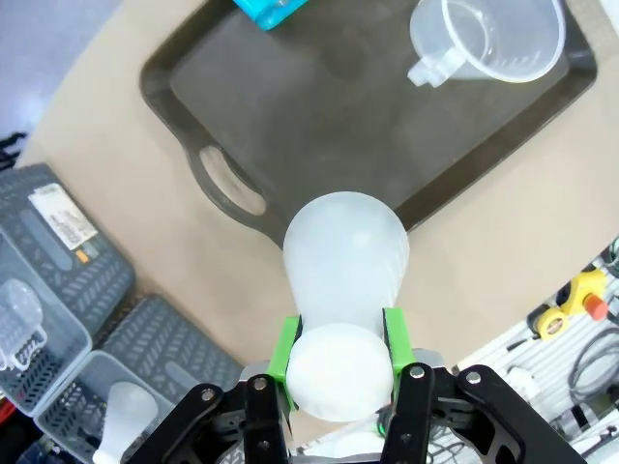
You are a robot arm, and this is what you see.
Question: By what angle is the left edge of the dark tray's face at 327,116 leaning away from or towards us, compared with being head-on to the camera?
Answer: 0°

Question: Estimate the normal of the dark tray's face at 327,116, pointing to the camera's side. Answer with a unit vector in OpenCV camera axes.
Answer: (-0.04, 0.37, -0.93)

